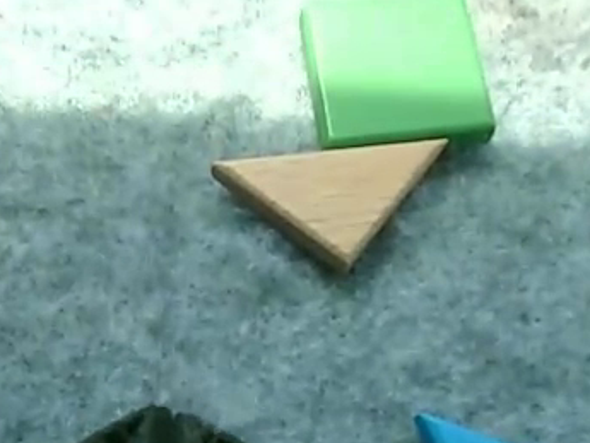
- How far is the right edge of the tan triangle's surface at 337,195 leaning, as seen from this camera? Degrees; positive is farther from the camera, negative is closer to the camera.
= 8
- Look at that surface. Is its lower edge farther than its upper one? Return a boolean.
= False
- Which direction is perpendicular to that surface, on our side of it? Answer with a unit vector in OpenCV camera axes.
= x=0.08, y=-0.38, z=-0.92
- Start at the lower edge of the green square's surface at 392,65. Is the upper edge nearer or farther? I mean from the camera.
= Farther.
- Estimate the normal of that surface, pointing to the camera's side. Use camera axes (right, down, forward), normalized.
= x=0.05, y=-0.37, z=-0.93
